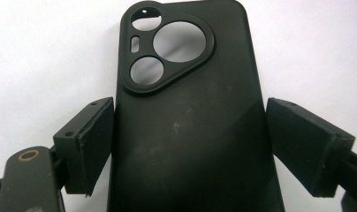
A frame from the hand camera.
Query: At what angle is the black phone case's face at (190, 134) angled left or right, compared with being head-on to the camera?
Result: 3 degrees right.
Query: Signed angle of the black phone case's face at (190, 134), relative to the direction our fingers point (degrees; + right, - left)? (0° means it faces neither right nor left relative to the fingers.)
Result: -3
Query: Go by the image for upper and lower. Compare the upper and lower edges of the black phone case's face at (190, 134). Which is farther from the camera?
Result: Upper.
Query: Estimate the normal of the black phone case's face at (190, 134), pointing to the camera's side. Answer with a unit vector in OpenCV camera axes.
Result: (-0.01, -0.29, -0.96)
